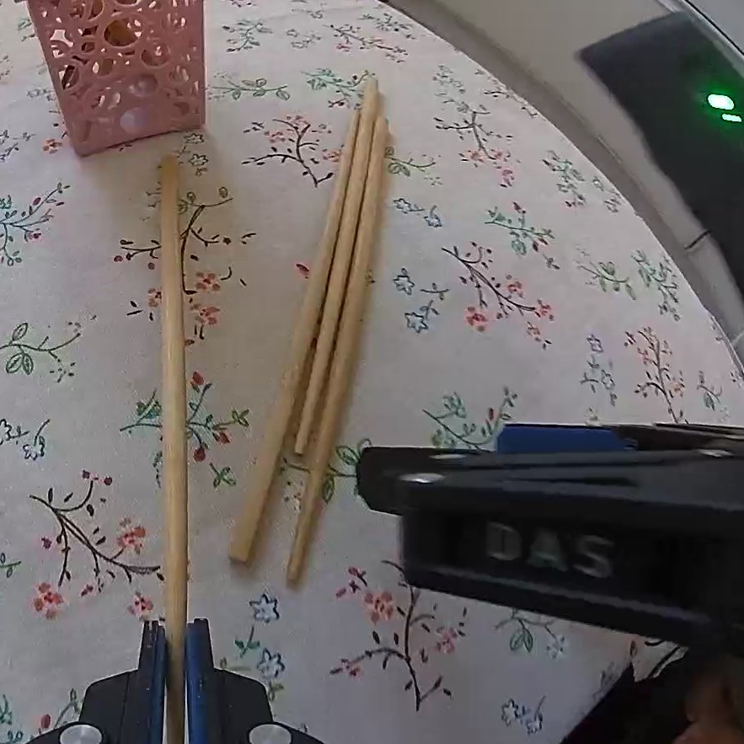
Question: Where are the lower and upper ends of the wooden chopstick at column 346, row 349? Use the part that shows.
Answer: column 288, row 583 and column 383, row 116

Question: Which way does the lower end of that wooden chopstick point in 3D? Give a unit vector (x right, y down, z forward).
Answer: (-0.18, 0.87, -0.46)

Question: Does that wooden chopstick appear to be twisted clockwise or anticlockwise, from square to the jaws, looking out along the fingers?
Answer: Clockwise.

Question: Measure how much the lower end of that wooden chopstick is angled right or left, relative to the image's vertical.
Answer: Left by 11 degrees.

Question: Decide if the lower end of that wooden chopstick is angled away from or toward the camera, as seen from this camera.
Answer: Toward.

